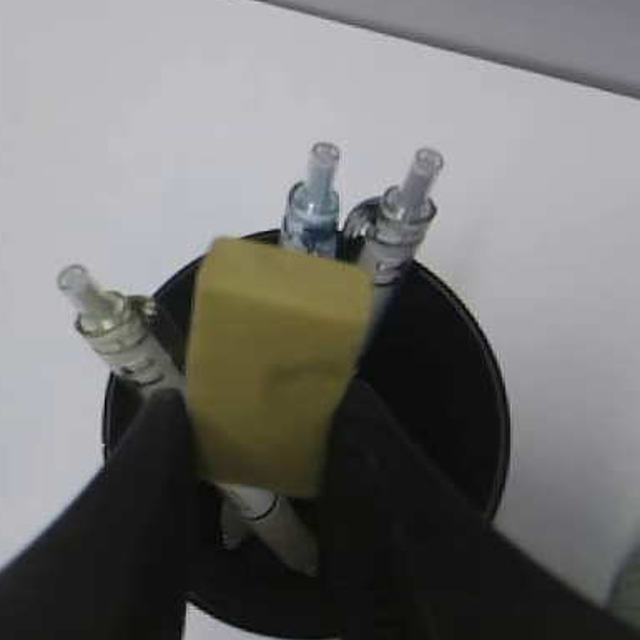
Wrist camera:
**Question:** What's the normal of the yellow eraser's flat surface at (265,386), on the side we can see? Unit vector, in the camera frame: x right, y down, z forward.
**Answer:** (0.00, 0.59, -0.81)

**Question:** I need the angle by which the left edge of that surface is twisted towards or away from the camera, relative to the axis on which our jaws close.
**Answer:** 4° away from the camera

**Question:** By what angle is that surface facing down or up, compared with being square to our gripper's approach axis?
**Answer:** 9° down

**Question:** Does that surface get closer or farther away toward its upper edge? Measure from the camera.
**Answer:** closer

